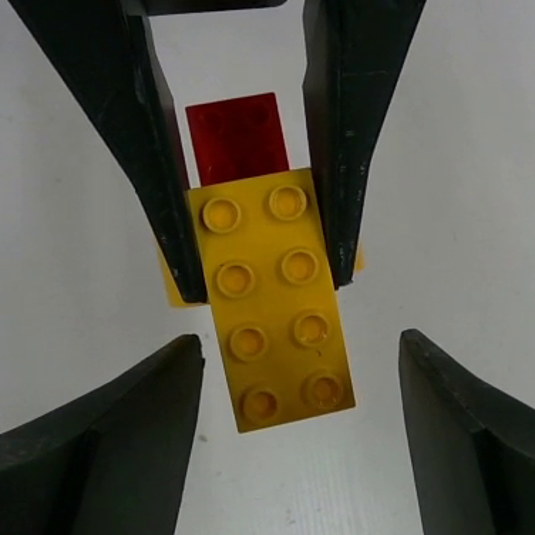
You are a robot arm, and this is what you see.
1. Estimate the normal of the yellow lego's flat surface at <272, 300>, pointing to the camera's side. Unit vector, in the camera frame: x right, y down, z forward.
x=0.04, y=0.03, z=-1.00
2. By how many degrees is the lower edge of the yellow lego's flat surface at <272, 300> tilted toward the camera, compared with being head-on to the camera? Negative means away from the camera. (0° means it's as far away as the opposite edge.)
-5
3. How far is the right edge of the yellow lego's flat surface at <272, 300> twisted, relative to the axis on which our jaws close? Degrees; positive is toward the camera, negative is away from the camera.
-8
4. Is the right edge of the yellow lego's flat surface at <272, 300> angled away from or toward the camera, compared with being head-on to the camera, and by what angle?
Away by 3 degrees.
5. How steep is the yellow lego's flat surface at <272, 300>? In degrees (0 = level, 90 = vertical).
24 degrees.
